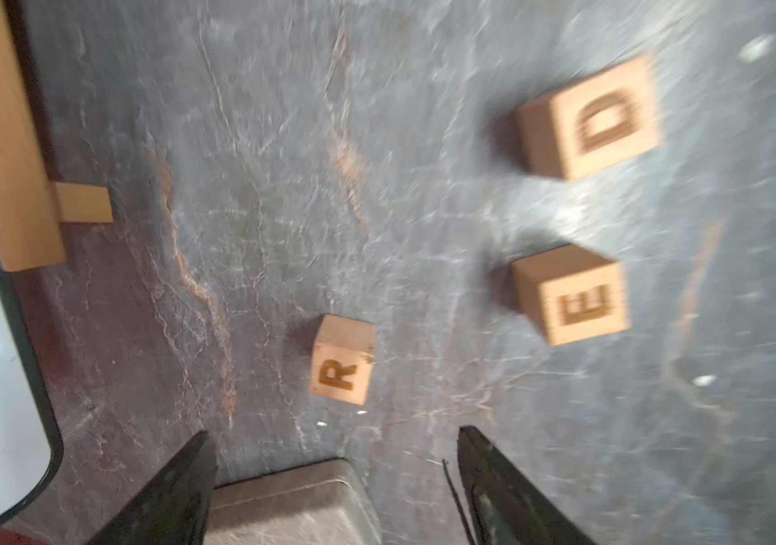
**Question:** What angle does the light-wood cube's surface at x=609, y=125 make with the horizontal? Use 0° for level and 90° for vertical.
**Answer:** 1 deg

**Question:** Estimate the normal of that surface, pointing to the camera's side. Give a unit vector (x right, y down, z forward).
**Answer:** x=0.03, y=0.35, z=-0.94

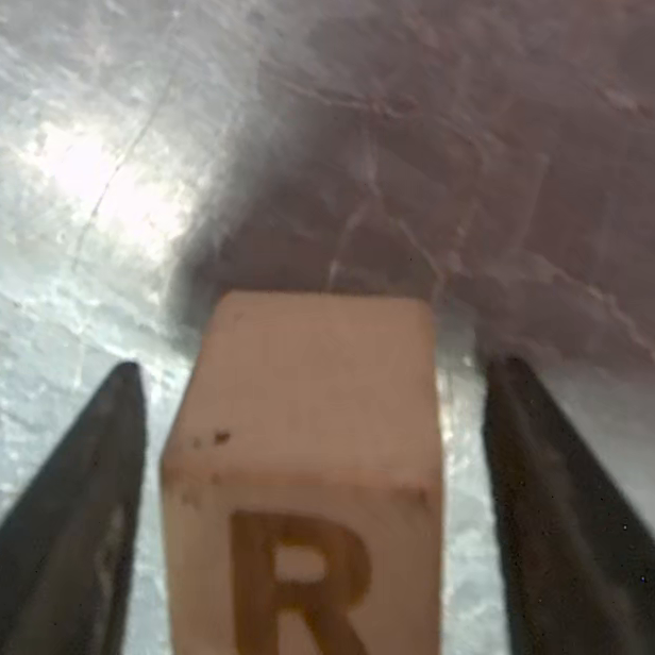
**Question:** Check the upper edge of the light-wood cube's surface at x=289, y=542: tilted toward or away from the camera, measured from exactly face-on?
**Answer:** toward

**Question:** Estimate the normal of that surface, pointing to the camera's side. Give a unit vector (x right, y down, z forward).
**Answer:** x=-0.02, y=0.58, z=-0.82

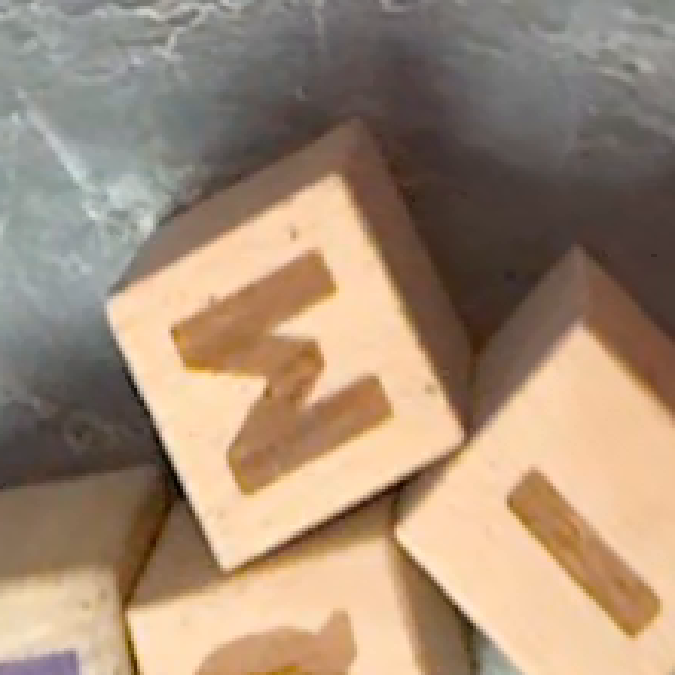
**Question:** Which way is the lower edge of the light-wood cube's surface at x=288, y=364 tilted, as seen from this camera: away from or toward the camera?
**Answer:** away

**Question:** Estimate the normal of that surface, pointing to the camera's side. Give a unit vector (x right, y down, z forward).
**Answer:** x=-0.10, y=0.27, z=-0.96

